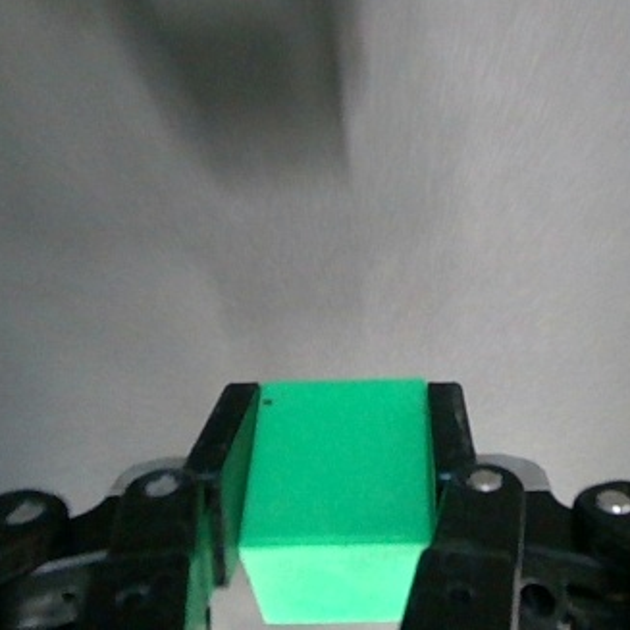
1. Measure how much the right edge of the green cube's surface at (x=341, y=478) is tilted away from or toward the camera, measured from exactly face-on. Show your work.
Normal (right, down, forward): x=-0.10, y=-0.65, z=-0.76
Result: Toward the camera by 5 deg.
